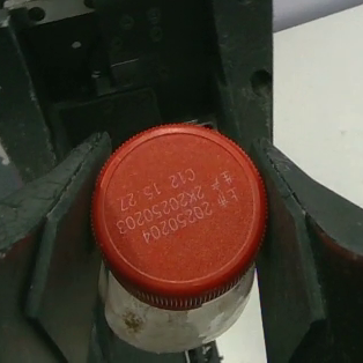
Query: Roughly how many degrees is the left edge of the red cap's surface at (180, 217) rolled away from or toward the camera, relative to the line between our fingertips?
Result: away by 1°
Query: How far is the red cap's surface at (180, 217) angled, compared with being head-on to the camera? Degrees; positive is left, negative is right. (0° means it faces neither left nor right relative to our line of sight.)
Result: 1
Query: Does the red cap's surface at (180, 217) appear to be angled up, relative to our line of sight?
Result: yes
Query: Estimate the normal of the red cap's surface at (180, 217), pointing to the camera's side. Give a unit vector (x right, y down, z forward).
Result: x=-0.02, y=-0.31, z=-0.95
